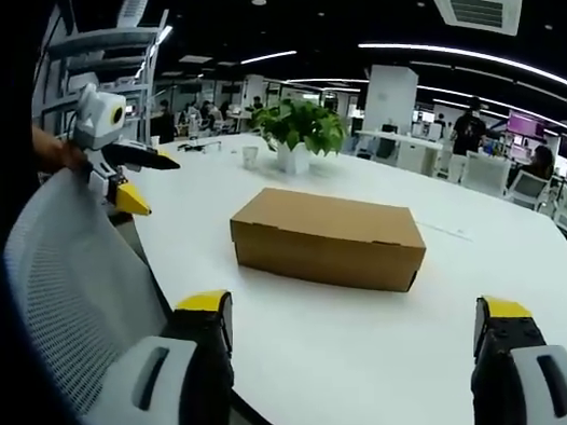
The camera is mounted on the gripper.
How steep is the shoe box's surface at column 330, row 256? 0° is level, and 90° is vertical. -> 88 degrees.
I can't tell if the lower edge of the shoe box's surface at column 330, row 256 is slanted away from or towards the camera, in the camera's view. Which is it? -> Away.
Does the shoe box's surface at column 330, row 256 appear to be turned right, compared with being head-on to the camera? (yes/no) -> No.
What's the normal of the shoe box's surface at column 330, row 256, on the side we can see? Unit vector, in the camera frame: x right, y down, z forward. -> (-0.32, 0.44, -0.84)
